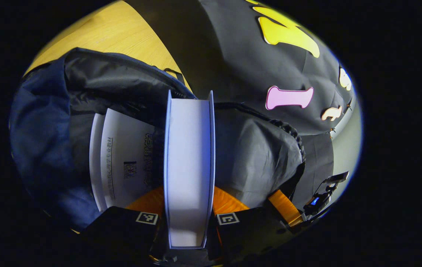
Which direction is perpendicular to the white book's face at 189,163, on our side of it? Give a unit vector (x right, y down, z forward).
[0.20, -0.19, -0.96]
